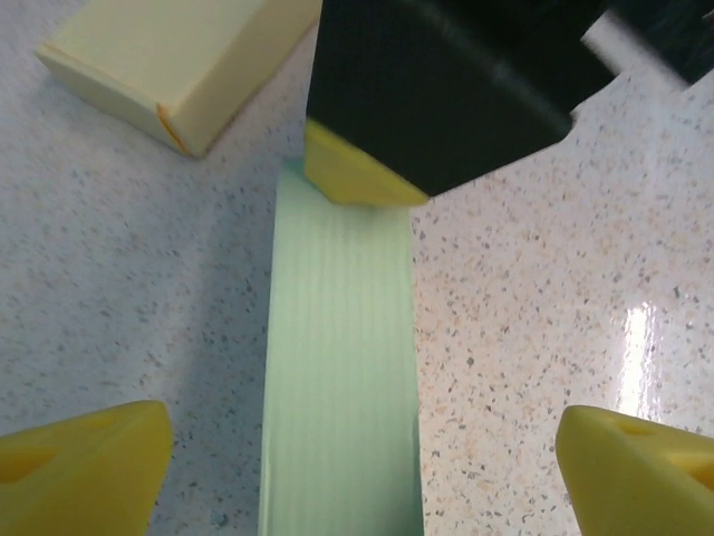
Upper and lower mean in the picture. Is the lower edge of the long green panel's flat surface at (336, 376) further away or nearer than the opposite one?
Nearer

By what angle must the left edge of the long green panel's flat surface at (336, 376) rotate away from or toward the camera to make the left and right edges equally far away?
Turn it 2 degrees toward the camera

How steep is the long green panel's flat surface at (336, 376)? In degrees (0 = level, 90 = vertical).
5 degrees

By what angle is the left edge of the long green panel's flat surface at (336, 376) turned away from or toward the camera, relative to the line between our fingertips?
1 degree toward

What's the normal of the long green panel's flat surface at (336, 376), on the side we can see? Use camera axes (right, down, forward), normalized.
(0.00, -0.39, -0.92)

